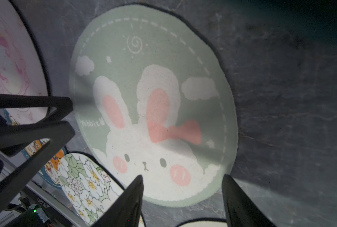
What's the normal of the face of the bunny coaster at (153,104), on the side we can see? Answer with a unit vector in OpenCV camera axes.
[-0.43, 0.31, -0.85]
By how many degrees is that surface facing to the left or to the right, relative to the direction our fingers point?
to the left by 20°
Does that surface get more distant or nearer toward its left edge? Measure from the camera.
more distant
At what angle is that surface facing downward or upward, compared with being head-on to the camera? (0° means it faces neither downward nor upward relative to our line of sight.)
downward by 18°
